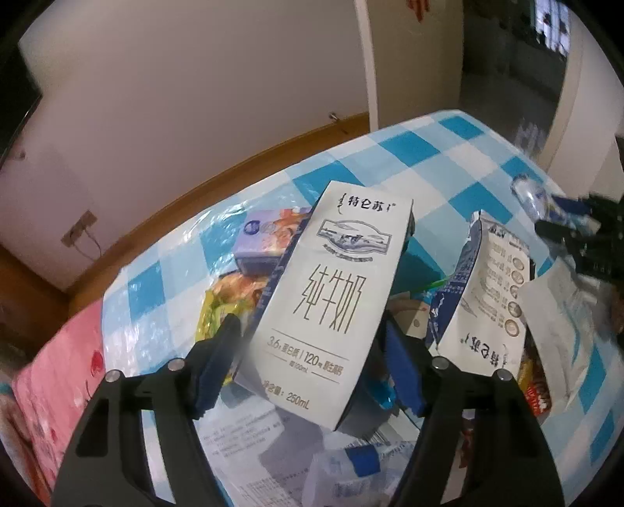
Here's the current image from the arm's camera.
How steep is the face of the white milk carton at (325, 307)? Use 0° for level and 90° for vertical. 6°
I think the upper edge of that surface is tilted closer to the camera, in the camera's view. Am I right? no
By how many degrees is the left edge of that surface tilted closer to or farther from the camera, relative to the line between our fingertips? farther by 6°
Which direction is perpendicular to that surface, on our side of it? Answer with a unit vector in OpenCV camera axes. x=-0.08, y=-0.52, z=-0.85
